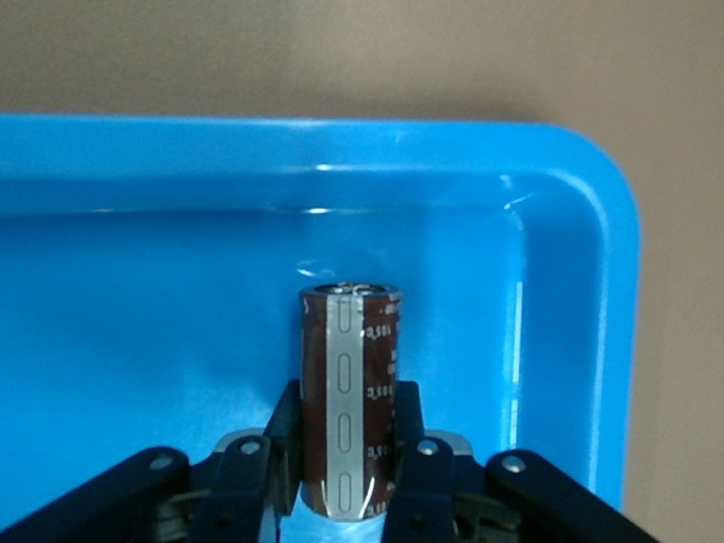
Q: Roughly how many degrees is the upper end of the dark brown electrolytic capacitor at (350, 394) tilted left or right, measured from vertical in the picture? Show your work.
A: Ends: upper (351, 283); lower (348, 520)
Result: 1 degree right
